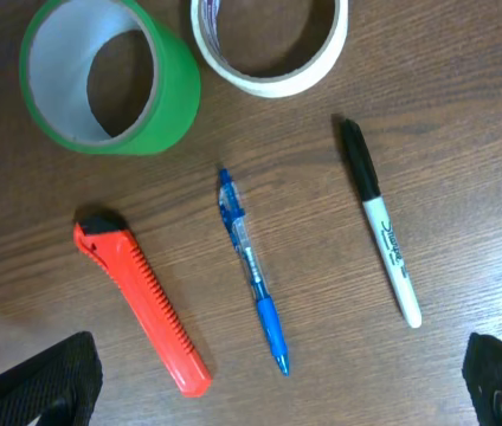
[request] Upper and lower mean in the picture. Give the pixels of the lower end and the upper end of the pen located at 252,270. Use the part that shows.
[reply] 288,375 and 217,170
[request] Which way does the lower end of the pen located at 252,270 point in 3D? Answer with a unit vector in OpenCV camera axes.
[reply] (0.32, 0.95, 0.01)
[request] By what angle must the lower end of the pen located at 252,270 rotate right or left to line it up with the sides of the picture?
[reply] turn it left by 19 degrees
